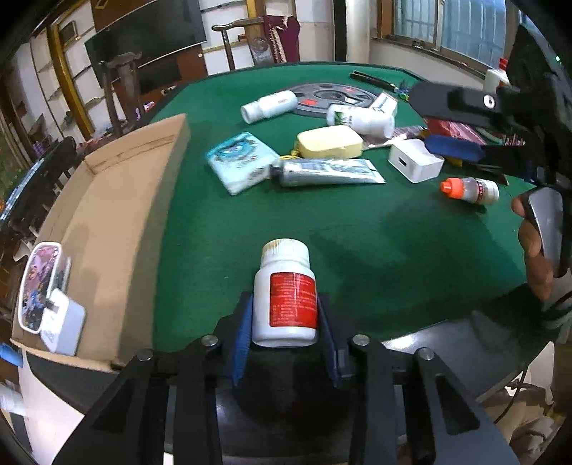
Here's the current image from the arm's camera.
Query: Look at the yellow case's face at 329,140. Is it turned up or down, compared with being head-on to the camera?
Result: up
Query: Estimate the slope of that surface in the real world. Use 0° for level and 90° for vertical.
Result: 3°
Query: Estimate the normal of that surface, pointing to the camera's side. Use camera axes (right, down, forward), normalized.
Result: x=-0.10, y=-0.55, z=-0.83
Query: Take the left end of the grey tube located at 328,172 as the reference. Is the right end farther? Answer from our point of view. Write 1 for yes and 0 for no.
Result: 1
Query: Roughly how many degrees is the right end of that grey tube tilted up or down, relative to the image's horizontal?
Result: up by 1°
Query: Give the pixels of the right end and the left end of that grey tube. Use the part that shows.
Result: 385,173 and 271,174
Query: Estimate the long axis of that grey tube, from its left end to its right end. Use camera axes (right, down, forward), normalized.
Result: x=0.97, y=-0.11, z=0.20
